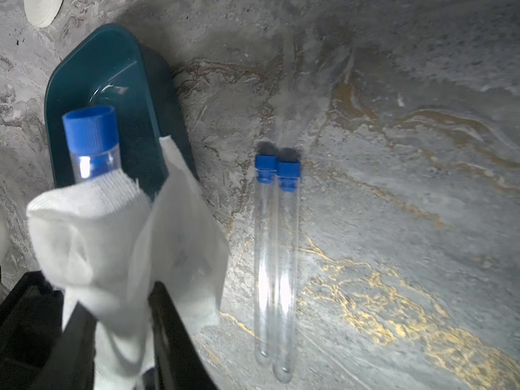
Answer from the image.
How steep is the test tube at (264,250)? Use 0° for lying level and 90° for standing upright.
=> 2 degrees
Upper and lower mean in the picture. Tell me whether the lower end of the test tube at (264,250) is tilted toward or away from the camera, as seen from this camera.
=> away
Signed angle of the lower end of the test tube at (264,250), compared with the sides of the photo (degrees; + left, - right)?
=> 1
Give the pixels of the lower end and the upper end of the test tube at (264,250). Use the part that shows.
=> (263,365) and (265,154)
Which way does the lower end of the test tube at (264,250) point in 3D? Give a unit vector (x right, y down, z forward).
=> [-0.04, 0.98, 0.22]
